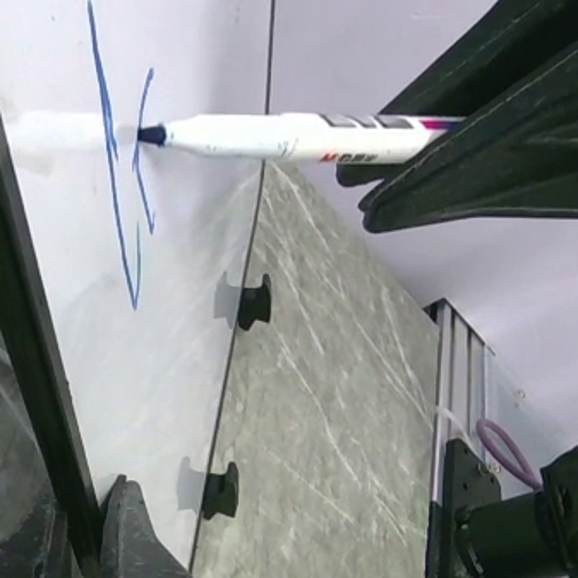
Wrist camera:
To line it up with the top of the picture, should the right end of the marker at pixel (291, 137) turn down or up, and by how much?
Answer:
Turn it up by 1°
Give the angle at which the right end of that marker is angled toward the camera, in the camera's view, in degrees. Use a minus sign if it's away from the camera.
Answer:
-37
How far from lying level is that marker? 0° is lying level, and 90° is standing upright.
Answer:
21°
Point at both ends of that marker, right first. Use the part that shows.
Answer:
(458, 141) and (138, 135)
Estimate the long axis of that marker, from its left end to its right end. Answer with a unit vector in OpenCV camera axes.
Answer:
(0.81, -0.05, 0.58)
